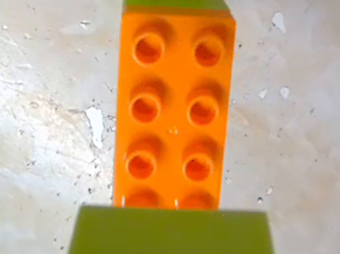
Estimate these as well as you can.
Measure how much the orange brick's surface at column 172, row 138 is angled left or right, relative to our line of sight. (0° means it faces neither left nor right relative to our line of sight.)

0°.

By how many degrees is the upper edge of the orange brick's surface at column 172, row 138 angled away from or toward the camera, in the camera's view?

Toward the camera by 23°.

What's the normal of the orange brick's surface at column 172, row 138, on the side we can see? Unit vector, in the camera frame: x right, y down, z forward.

x=-0.01, y=0.37, z=-0.93

